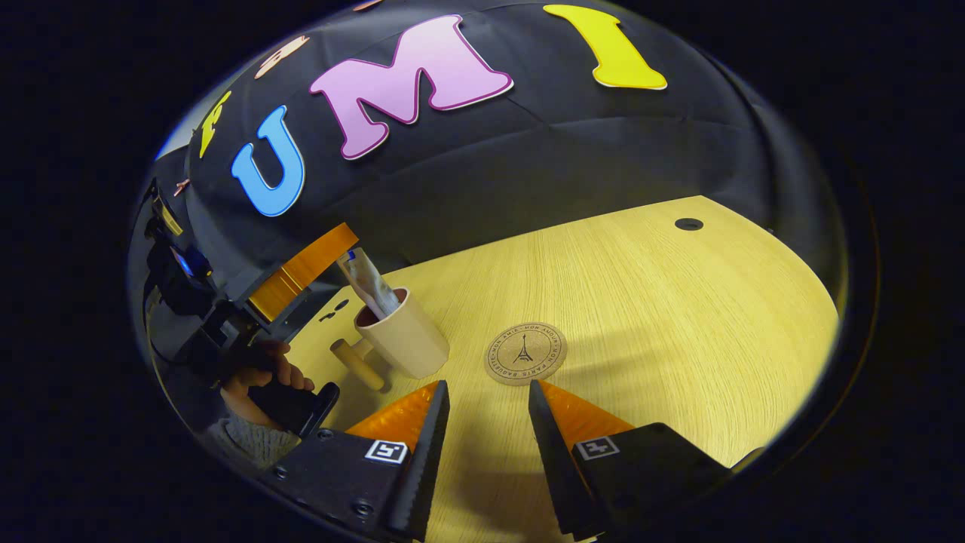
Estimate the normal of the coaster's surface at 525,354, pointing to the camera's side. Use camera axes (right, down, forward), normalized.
x=-0.42, y=-0.80, z=-0.43
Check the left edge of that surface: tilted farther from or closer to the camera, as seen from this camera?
Farther from the camera.
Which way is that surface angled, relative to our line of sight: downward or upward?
Upward.
